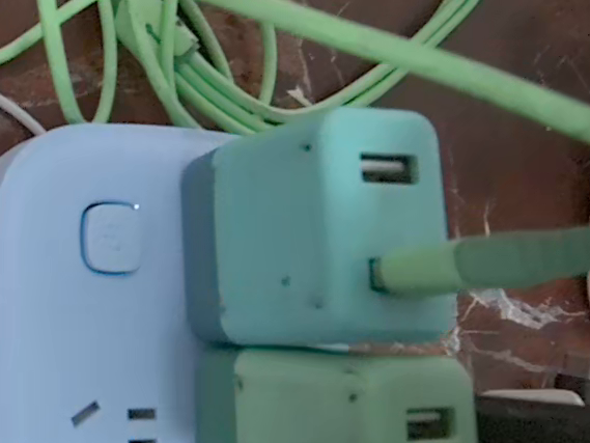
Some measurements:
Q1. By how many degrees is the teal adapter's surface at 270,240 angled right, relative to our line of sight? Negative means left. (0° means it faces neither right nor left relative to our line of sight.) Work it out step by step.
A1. Normal (right, down, forward): [-0.71, 0.03, -0.70]
Result: -47

